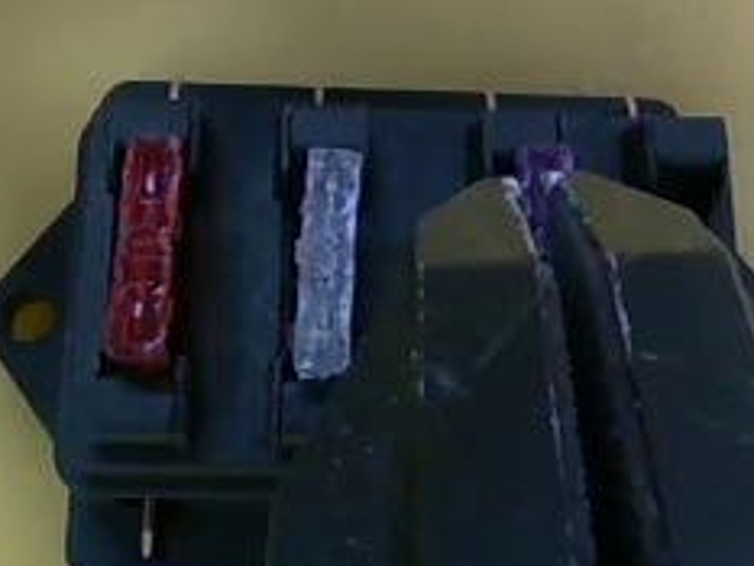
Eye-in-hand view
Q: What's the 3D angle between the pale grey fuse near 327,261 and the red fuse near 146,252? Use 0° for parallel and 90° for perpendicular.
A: 1°
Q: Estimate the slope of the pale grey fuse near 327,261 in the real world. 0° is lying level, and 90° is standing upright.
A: 1°
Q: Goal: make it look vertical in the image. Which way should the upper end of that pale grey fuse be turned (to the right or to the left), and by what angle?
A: turn it left by 3°
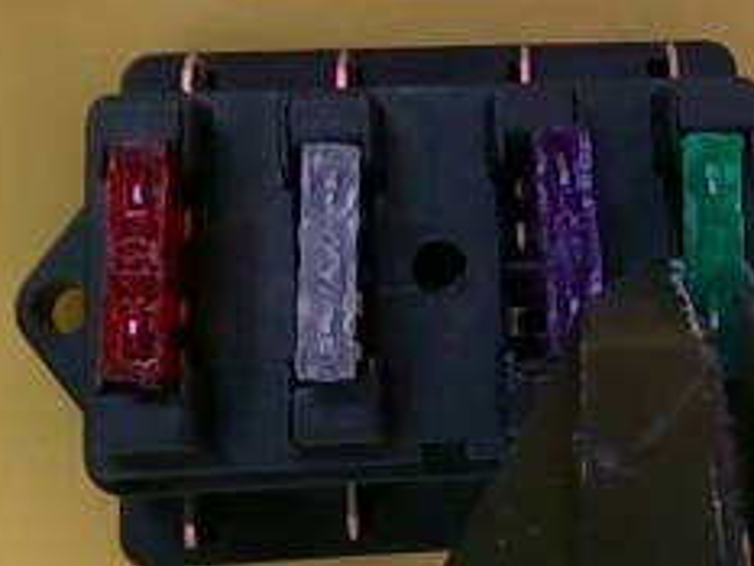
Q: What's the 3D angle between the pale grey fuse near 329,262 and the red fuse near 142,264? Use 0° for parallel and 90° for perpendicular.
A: 2°
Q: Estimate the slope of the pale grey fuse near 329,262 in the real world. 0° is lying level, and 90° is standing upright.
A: 3°
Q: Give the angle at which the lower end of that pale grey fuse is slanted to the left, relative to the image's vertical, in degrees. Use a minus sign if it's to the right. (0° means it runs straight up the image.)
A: 2
